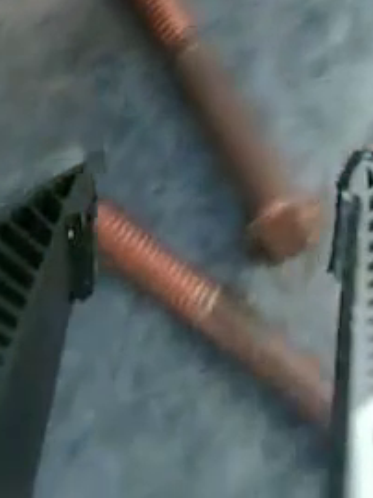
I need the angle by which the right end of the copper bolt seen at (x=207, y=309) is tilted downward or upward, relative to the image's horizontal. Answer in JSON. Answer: {"direction": "down", "degrees": 37}
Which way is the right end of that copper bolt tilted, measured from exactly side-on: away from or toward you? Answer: Away
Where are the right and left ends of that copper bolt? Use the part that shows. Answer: (x=339, y=408) and (x=86, y=219)
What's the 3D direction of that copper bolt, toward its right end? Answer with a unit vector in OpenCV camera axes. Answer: x=0.80, y=0.58, z=0.15
